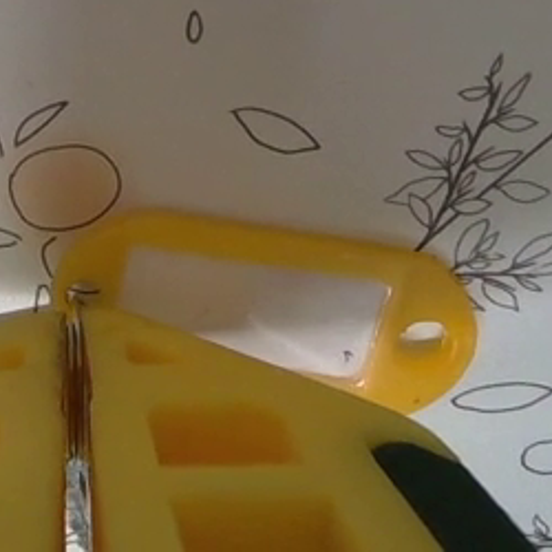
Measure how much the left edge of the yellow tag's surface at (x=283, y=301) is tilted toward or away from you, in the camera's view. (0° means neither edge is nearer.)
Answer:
toward me by 8 degrees
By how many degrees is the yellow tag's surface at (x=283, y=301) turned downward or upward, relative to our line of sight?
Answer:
downward by 36 degrees
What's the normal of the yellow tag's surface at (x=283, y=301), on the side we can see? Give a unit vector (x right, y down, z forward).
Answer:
[0.11, 0.57, -0.82]
